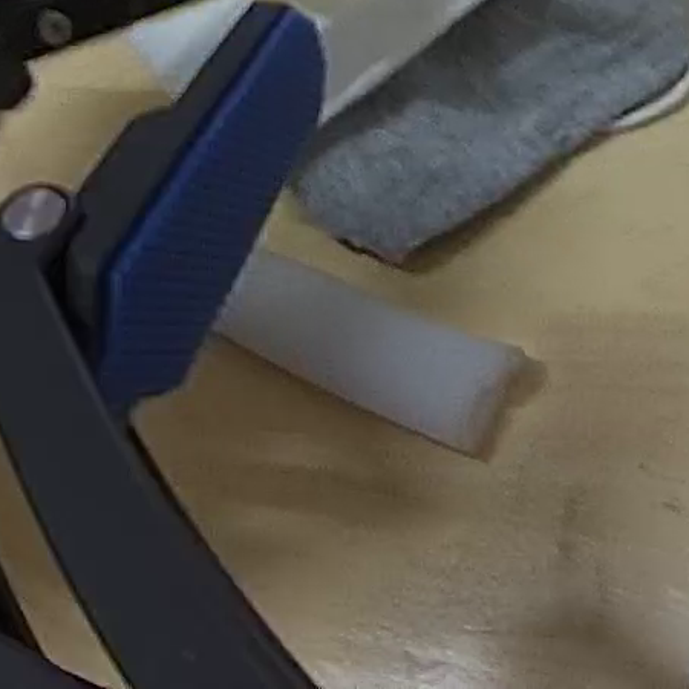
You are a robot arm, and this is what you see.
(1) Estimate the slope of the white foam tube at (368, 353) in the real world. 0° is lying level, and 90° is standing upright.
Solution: 1°
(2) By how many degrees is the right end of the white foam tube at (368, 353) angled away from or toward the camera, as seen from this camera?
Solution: toward by 37°
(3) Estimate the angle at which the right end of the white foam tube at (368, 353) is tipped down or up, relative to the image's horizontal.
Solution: down by 25°
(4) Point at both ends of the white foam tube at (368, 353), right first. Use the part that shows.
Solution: (507, 413) and (234, 284)
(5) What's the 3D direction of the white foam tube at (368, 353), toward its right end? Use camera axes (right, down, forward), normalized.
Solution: (0.71, 0.34, -0.62)
